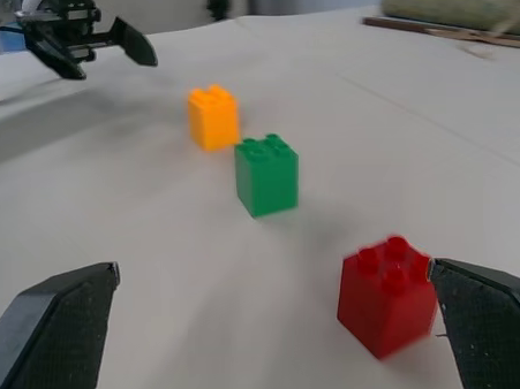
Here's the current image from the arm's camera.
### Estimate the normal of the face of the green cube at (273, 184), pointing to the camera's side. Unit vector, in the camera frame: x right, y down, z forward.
(0.36, 0.47, -0.80)

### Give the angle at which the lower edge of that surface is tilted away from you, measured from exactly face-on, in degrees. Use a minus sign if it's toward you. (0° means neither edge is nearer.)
30

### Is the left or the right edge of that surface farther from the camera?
Right

